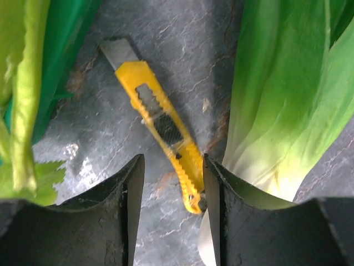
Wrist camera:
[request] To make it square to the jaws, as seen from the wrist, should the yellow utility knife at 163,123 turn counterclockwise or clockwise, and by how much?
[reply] Turn it clockwise by 34°
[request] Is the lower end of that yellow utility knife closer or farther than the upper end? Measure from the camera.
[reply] Farther
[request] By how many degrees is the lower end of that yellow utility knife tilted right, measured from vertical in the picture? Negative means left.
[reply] 30
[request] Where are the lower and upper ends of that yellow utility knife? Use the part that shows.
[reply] 211,207 and 112,35
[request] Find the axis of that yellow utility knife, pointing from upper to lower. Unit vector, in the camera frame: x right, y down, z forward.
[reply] x=0.48, y=0.85, z=0.23
